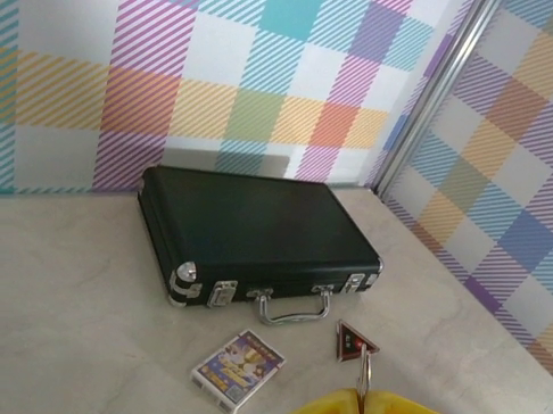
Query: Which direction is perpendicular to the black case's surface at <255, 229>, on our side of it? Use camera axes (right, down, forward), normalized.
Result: x=0.35, y=-0.78, z=-0.52
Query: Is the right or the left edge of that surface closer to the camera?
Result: Left.
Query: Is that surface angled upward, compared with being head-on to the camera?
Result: Yep.
